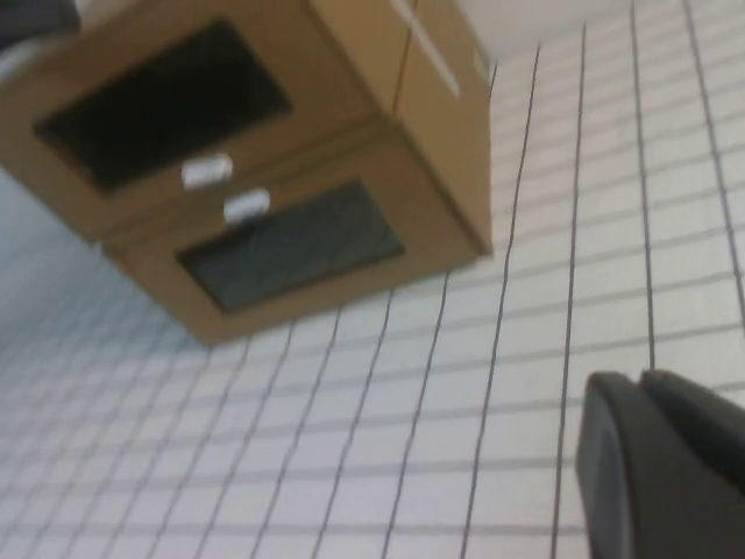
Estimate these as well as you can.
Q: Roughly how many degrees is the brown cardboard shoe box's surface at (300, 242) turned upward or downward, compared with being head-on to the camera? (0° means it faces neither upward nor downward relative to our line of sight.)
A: downward by 43 deg
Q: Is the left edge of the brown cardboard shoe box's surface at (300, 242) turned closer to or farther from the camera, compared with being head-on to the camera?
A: farther from the camera
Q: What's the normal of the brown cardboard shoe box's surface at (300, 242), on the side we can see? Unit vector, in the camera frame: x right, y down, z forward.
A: [-0.13, 0.70, -0.70]
